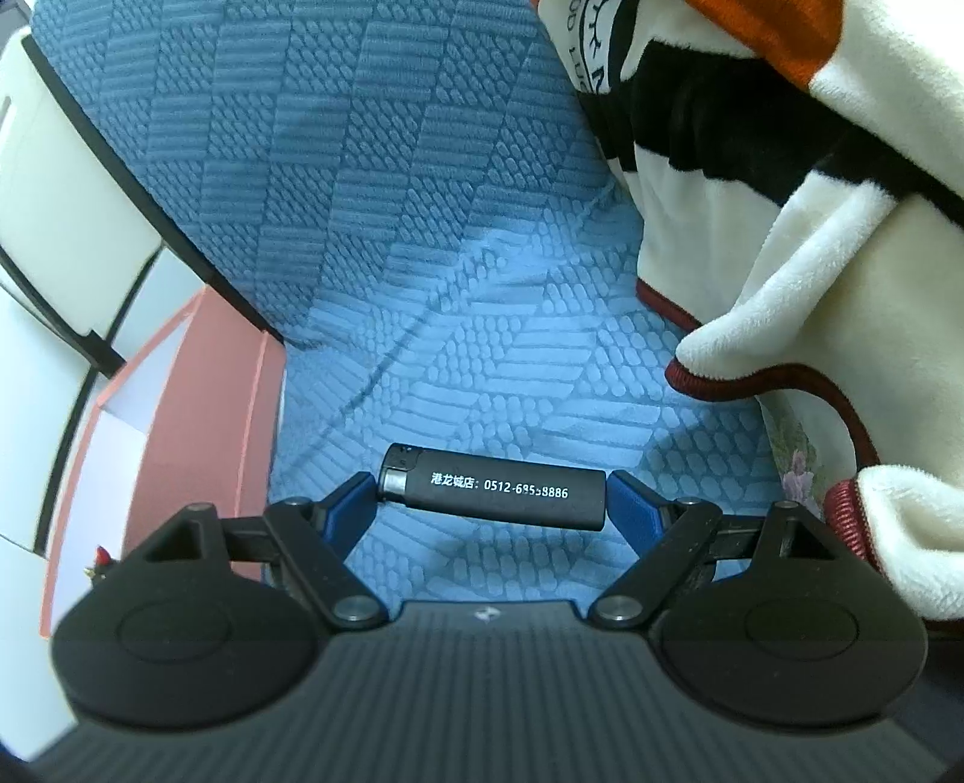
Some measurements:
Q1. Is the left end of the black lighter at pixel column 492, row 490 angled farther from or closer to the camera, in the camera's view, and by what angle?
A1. 2 degrees farther.

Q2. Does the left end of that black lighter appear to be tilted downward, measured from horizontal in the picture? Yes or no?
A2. No.

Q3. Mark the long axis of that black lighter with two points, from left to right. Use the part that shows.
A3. column 379, row 470 and column 607, row 505

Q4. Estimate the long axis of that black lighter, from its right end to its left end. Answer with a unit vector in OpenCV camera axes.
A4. x=-0.99, y=-0.14, z=0.10

